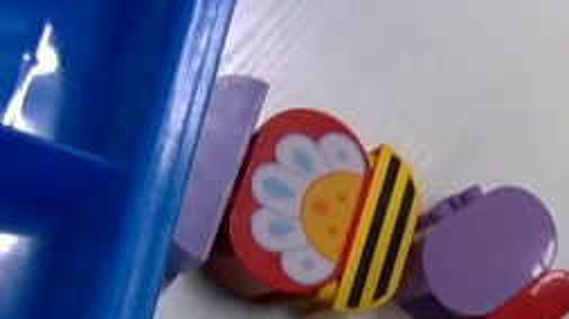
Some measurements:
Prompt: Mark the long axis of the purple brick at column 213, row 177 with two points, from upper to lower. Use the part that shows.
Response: column 247, row 75 and column 179, row 279

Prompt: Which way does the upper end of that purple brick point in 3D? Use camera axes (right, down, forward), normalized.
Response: x=0.30, y=-0.89, z=0.33

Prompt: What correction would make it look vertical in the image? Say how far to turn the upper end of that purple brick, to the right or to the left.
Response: Turn it 18 degrees to the left

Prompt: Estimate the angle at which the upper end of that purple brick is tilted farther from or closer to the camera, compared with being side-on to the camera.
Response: 17 degrees farther from the camera

